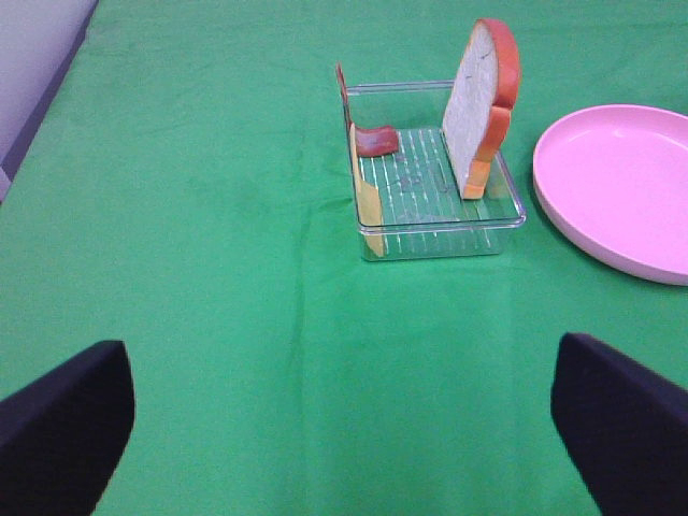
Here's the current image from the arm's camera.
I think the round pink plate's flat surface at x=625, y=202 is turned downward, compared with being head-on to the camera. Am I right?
No.
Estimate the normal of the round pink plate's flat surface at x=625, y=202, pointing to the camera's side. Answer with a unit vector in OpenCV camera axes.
[0.00, -0.61, -0.79]
